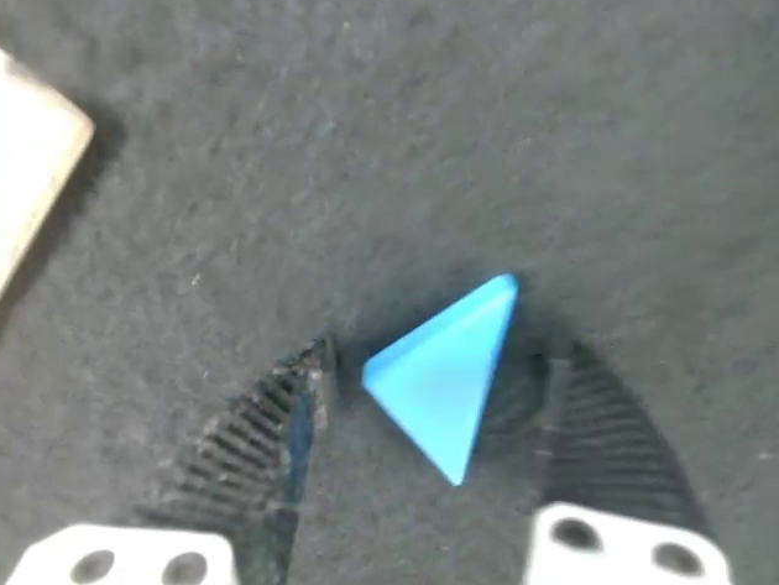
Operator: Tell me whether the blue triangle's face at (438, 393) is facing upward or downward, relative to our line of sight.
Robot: Downward
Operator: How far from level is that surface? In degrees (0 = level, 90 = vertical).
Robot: 4°
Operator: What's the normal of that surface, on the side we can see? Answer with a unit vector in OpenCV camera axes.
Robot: (0.04, 0.37, -0.93)
